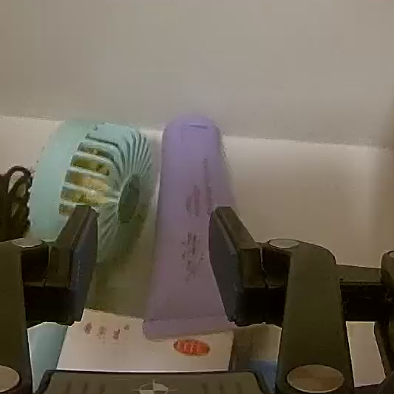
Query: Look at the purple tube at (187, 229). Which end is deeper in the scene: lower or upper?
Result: The upper end
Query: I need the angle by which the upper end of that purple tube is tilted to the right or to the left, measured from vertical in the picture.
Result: To the right by 4 degrees
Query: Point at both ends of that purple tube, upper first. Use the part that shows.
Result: (193, 118) and (178, 340)
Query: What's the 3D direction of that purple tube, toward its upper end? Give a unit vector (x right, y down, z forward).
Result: (0.04, -0.82, 0.57)
